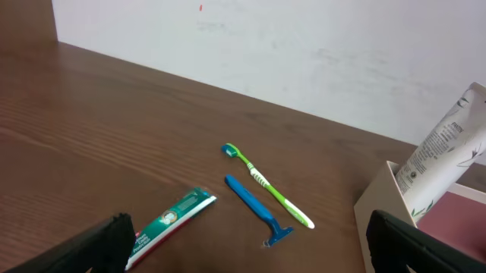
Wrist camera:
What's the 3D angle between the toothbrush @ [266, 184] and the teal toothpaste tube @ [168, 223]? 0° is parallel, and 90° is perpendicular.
68°
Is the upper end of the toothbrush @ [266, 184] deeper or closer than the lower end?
deeper
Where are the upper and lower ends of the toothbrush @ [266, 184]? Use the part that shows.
[225, 142] and [311, 229]
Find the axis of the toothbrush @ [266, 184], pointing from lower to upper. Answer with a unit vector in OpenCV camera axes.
(-0.59, -0.55, 0.59)
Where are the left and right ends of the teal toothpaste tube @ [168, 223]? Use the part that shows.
[120, 263] and [209, 189]
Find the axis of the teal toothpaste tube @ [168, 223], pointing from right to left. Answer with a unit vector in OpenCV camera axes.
(-0.48, 0.32, -0.82)
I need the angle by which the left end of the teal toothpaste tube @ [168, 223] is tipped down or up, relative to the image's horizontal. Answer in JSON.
{"direction": "down", "degrees": 40}
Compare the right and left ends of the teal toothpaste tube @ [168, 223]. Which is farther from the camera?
right
